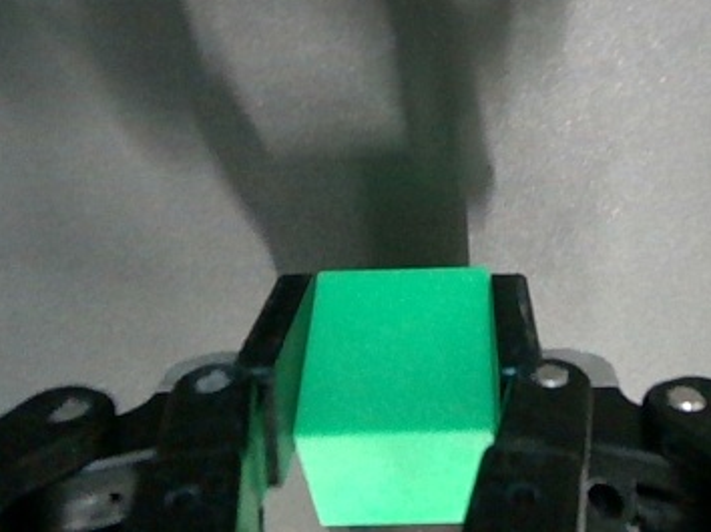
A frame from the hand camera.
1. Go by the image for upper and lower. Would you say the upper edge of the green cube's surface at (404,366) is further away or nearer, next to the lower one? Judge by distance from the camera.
Further away.
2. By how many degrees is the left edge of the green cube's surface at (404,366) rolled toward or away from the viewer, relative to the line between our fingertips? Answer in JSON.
{"direction": "none", "degrees": 0}
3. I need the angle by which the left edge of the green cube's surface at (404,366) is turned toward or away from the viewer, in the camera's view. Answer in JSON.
{"direction": "away", "degrees": 4}
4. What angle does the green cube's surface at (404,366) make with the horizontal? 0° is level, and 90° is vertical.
88 deg.
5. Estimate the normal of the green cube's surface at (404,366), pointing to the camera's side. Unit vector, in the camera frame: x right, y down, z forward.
[-0.10, -0.62, -0.78]
